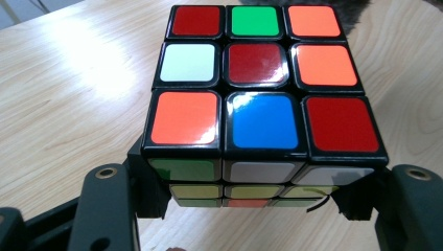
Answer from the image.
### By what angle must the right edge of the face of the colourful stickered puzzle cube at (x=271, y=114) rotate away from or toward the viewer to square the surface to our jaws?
Turn it toward the viewer by 1°.

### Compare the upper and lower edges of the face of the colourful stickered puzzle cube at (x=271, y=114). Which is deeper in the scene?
Upper.

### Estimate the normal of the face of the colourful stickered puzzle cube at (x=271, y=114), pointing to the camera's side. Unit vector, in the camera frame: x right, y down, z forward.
[0.01, -0.46, -0.89]

